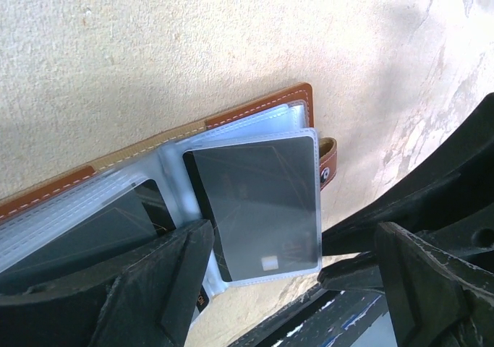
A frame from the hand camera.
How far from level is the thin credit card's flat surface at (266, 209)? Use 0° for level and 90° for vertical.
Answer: 34 deg
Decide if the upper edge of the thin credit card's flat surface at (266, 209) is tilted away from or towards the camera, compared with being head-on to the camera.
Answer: towards the camera
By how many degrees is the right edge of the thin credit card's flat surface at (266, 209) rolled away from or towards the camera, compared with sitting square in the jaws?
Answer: 12 deg away from the camera
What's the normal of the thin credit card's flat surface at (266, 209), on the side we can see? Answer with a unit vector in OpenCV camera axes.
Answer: [0.05, 0.47, -0.88]
